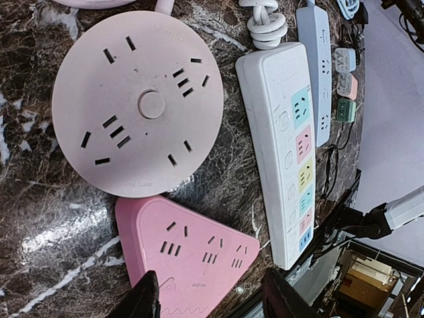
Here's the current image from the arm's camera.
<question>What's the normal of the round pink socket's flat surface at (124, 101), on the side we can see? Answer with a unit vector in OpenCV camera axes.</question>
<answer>x=0.65, y=0.24, z=-0.72</answer>
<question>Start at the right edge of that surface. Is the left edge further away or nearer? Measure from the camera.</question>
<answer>Nearer.</answer>
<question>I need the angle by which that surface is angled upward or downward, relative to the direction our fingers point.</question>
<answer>Up by 5°.</answer>
